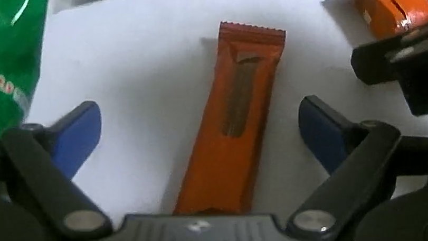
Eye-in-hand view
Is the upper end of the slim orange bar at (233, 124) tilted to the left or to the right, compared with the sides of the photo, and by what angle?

right by 12°

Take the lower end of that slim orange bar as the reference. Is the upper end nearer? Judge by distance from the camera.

nope

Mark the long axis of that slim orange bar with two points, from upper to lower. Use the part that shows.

(253, 24) and (210, 222)

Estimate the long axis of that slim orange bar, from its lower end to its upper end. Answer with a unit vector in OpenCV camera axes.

(0.20, -0.80, 0.56)

